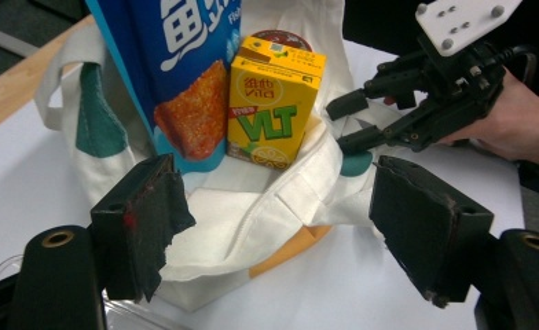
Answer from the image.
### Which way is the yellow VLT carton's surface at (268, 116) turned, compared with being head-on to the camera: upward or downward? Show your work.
Normal (right, down, forward): (-0.23, 0.76, -0.61)
Result: down

